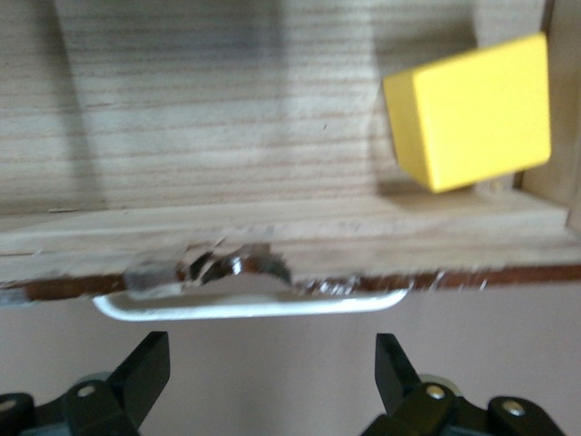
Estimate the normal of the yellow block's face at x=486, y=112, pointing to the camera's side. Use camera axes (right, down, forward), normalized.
(0.00, 0.32, -0.95)
